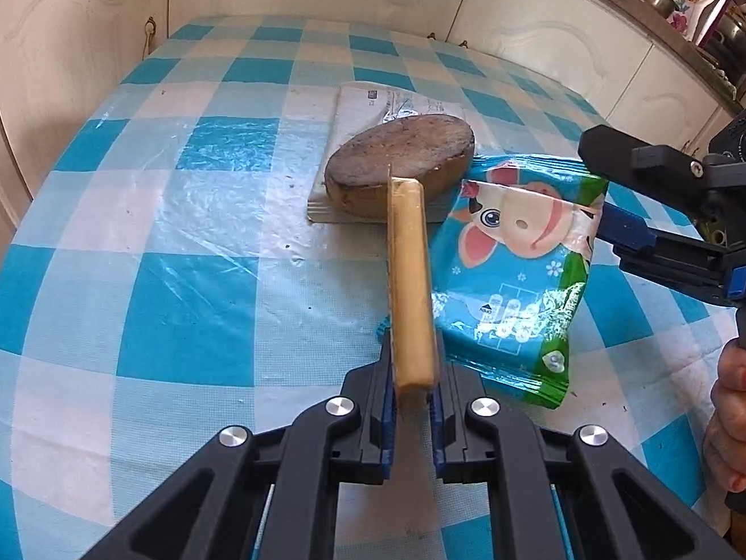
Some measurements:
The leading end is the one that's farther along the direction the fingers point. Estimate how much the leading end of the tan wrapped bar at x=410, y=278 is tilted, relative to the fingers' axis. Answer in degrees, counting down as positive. -46
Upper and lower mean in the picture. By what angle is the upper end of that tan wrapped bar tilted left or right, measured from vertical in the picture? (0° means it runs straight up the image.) 4° left
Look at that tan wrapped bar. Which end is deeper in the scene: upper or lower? the upper end
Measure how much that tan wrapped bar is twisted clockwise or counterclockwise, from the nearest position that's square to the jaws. 5° counterclockwise
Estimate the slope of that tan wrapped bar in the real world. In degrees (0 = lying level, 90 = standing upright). 10°
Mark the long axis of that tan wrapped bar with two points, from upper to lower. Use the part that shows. x=403, y=163 and x=418, y=393
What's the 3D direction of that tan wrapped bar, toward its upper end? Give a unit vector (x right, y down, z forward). x=-0.01, y=-0.91, z=0.41
